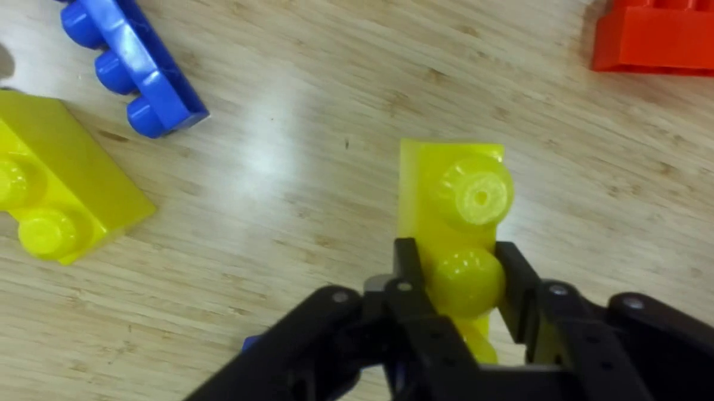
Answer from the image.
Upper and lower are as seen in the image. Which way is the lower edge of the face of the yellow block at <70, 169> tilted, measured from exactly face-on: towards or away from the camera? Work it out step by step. Normal (right, down, forward): x=0.80, y=-0.60, z=0.01
Result: Towards
